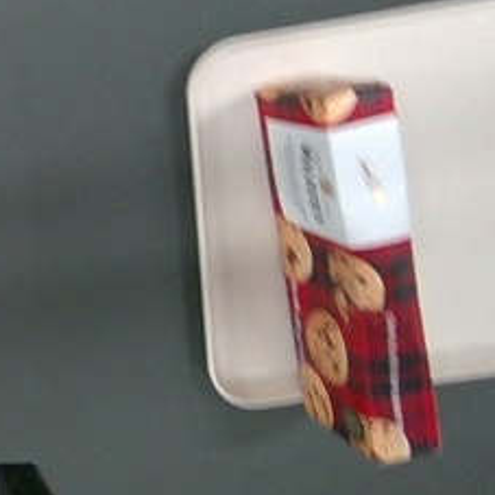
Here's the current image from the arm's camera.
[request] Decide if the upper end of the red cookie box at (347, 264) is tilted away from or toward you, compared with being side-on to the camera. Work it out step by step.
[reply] Ends: upper (318, 77); lower (378, 463)
Axis, lower to upper (right, down, forward): (-0.13, -0.95, -0.27)
Result: toward
